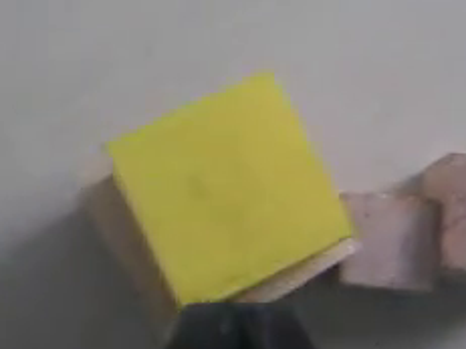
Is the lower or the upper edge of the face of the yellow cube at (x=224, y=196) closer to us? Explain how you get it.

Normal (right, down, forward): [0.10, -0.20, -0.98]
Result: lower

